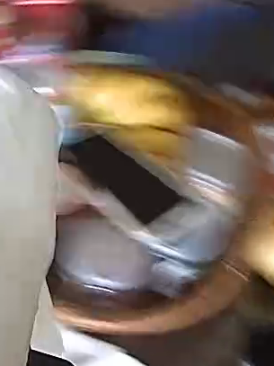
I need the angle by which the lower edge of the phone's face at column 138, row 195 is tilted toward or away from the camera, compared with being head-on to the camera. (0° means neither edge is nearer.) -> 43° toward
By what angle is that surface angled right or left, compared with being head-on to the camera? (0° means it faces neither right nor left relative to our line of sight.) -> 7° right
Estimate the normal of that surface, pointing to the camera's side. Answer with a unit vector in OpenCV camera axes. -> [0.09, -0.69, -0.71]
